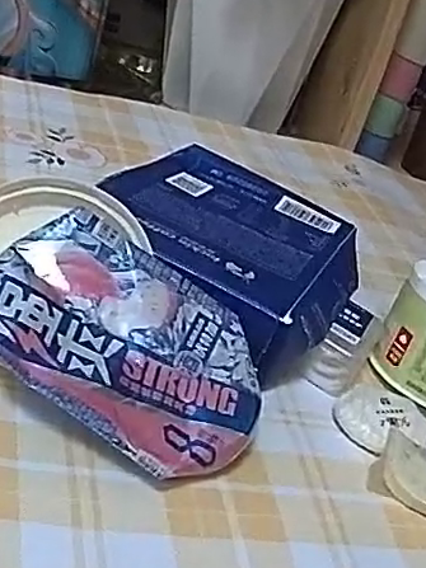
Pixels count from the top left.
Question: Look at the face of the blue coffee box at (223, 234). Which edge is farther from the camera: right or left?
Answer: Right

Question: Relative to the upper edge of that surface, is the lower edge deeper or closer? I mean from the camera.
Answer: Closer

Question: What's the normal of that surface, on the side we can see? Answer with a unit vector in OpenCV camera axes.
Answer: x=0.30, y=-0.85, z=-0.43

